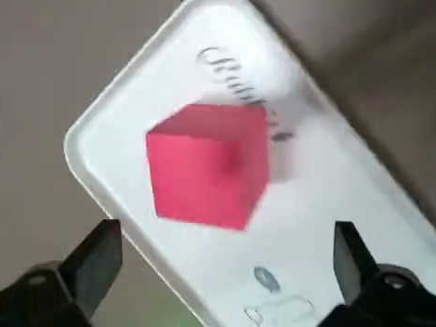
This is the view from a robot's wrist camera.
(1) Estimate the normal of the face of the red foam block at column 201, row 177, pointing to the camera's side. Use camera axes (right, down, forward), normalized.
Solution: x=-0.36, y=0.40, z=-0.84
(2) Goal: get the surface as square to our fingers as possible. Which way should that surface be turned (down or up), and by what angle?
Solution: Turn it up by 9 degrees
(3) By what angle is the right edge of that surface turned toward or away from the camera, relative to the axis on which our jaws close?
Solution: Toward the camera by 16 degrees
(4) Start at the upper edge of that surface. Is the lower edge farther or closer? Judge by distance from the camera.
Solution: Farther
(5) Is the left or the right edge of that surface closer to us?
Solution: The right edge
